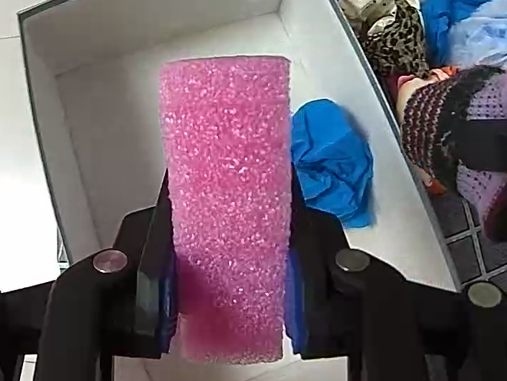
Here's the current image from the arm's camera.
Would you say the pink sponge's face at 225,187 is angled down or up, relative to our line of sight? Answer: down
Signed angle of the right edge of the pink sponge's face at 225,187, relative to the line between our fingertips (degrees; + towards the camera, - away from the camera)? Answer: 1
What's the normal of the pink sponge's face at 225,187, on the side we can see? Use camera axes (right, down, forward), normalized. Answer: x=0.05, y=0.31, z=-0.95
